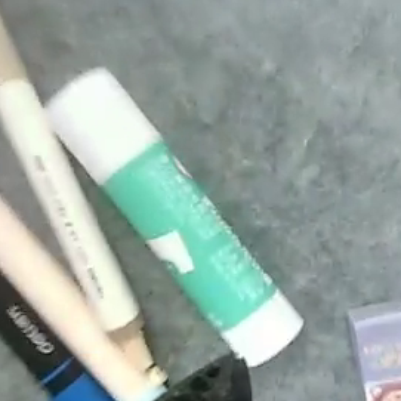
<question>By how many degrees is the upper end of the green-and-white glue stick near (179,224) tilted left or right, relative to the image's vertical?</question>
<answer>Left by 38 degrees</answer>
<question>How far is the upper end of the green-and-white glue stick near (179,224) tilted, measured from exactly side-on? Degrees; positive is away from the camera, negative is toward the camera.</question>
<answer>2</answer>
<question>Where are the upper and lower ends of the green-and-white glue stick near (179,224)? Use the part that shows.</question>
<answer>(69,83) and (278,352)</answer>
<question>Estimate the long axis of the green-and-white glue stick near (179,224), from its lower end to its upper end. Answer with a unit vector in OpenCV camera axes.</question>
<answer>[-0.60, -0.80, 0.04]</answer>
